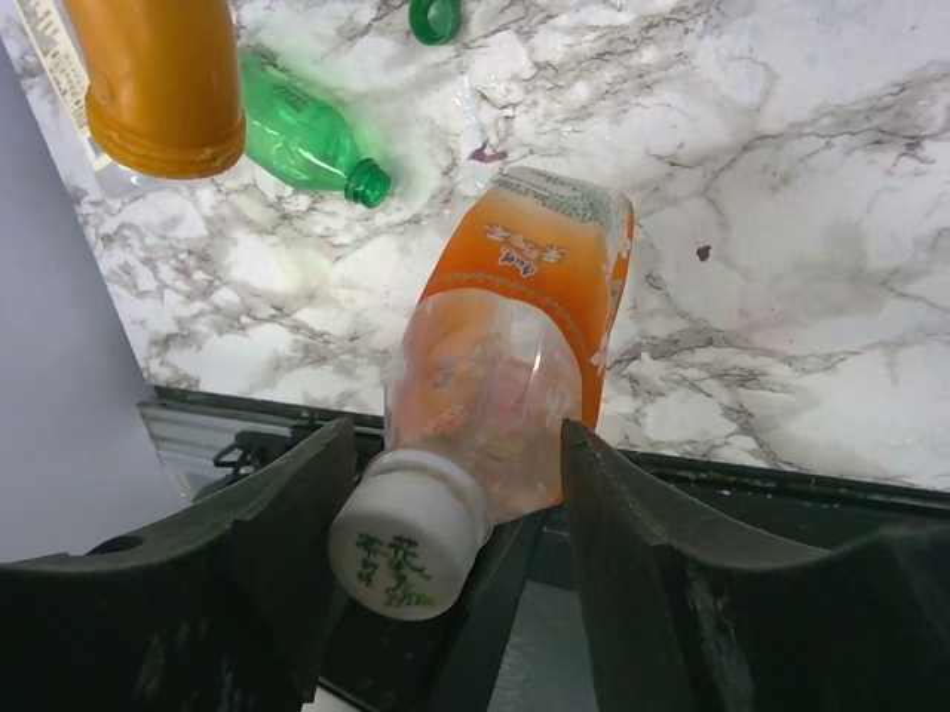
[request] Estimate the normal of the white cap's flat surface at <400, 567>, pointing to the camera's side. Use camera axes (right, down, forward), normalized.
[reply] [-0.24, 0.38, -0.89]
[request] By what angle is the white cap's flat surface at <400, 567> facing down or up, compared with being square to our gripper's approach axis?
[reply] Up by 26 degrees
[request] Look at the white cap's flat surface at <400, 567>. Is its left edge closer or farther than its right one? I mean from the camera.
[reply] Farther
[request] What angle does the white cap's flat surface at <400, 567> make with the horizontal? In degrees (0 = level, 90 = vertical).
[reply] 16 degrees
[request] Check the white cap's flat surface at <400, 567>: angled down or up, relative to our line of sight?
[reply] Down
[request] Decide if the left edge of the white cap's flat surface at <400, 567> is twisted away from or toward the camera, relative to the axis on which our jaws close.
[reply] Away
